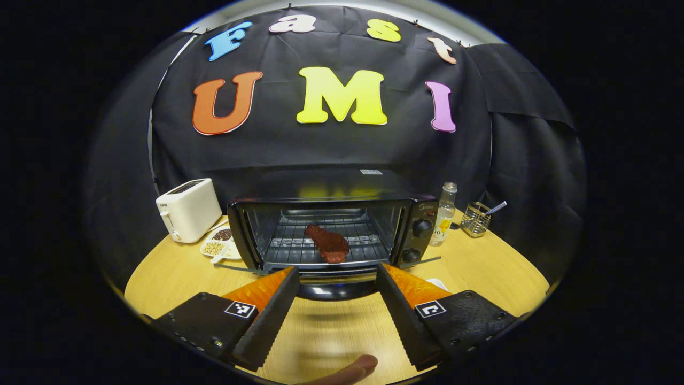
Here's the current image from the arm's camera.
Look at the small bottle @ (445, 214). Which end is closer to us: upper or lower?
The upper end

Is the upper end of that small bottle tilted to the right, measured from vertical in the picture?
Yes

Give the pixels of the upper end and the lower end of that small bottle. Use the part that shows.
(450, 182) and (436, 247)

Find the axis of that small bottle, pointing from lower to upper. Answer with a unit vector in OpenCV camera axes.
x=0.04, y=-0.98, z=-0.19

